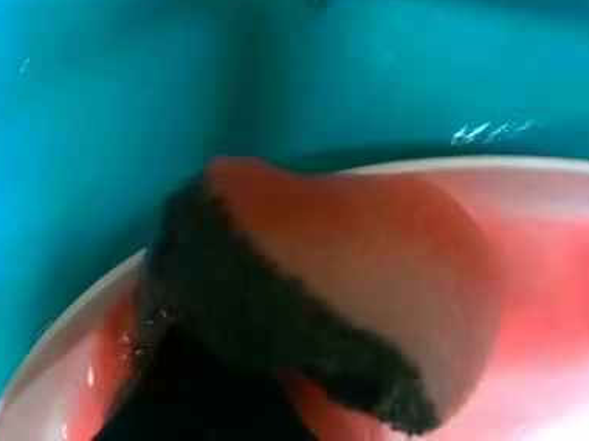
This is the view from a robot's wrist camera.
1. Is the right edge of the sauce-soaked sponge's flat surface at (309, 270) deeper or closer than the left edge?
deeper
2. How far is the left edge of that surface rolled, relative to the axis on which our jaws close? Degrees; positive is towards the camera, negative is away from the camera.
8
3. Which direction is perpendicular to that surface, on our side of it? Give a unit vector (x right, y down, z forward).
[0.30, -0.10, -0.95]
